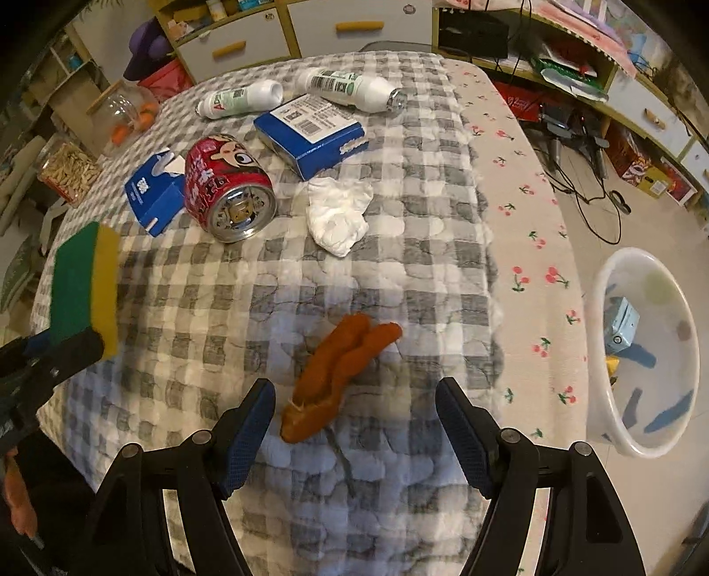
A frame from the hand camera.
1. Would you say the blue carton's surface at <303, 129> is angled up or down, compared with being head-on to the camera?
Up.
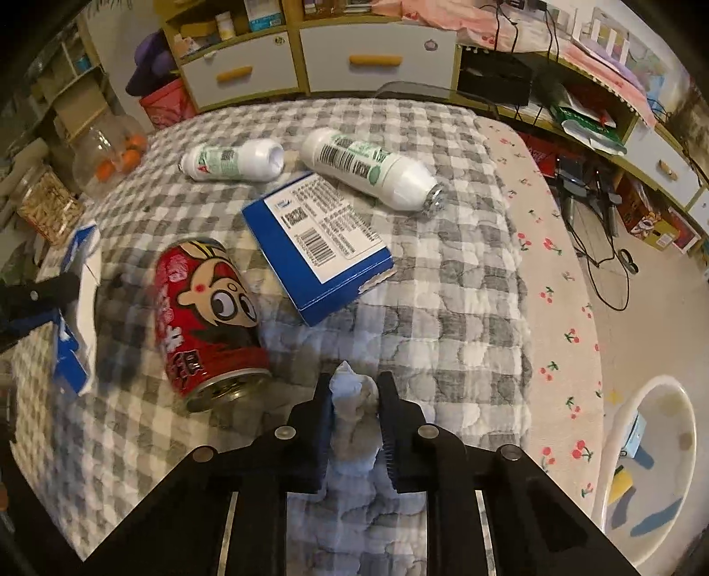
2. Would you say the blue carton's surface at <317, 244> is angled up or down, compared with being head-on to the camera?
Up.
